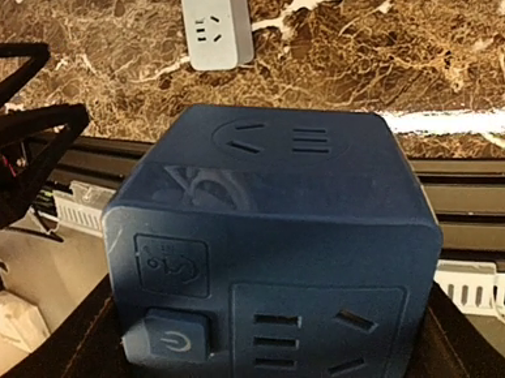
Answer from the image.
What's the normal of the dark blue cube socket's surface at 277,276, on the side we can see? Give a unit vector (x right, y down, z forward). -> (-0.10, 0.43, -0.90)
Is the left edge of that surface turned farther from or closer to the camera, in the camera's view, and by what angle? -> farther by 3°
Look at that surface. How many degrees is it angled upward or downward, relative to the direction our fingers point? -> up by 16°
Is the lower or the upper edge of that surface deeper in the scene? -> lower
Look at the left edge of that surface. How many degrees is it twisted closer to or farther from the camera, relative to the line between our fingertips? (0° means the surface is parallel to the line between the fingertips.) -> farther by 4°
